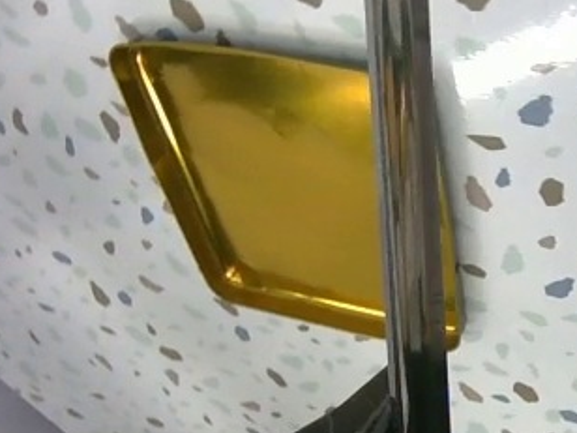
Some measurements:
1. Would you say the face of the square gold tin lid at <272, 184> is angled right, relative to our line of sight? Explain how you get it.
Normal (right, down, forward): x=-0.52, y=0.60, z=-0.61
Result: No
